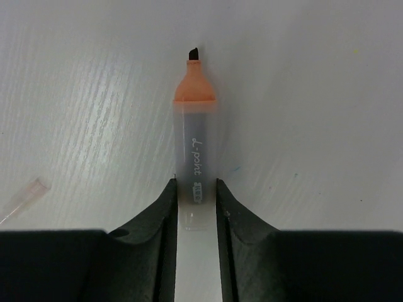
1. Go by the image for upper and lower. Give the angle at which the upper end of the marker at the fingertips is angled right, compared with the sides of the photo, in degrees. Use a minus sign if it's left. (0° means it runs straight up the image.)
0
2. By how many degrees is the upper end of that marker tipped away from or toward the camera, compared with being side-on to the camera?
13 deg toward
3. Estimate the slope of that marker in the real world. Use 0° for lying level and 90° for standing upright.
4 deg
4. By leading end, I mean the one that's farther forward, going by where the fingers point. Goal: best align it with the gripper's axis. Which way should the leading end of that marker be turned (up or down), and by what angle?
Turn it 54 deg down
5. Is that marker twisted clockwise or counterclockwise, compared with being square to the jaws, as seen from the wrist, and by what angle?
1 deg clockwise
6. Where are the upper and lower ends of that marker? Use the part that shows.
<196, 48> and <196, 229>
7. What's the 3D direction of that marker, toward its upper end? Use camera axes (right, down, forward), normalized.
(0.01, -0.97, -0.24)
